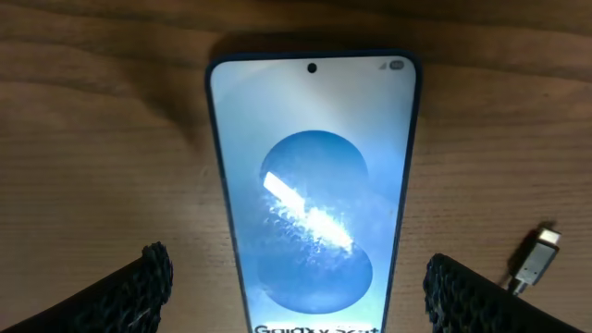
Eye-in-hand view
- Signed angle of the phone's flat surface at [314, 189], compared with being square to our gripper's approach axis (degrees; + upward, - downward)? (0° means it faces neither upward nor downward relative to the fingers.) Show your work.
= Normal (right, down, forward): (-0.01, 0.44, -0.90)
Fingers: (0.01, -0.44, 0.90)
Result: 0
